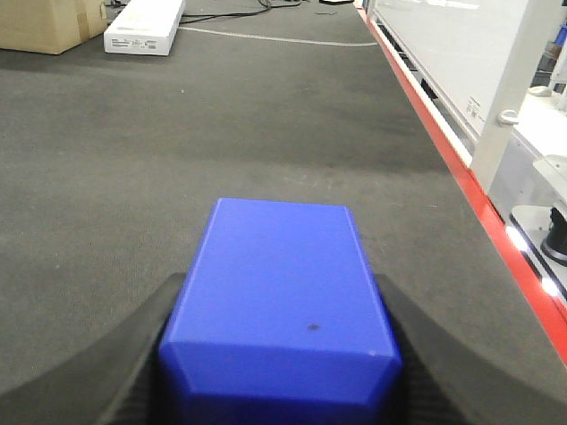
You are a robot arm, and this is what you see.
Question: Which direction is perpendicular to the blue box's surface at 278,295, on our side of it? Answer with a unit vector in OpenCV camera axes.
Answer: x=0.07, y=-0.87, z=-0.49

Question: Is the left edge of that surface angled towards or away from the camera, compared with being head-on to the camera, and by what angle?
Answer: 6° towards

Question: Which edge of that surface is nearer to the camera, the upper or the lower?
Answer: Lower

